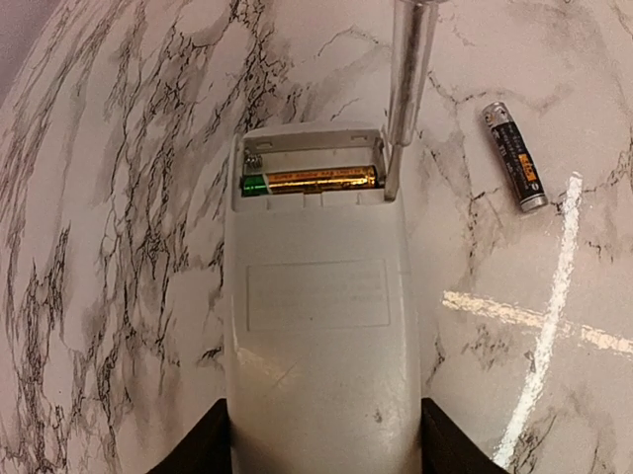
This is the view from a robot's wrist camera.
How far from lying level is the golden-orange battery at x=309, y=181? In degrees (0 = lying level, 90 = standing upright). 16°
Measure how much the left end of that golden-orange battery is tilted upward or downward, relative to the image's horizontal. down by 5°
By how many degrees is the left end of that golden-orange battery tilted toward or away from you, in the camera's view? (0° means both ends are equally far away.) away by 1°
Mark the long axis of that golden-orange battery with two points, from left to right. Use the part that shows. x=242, y=187 and x=376, y=176
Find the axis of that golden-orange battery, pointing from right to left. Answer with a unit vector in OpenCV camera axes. (-1.00, 0.08, 0.00)
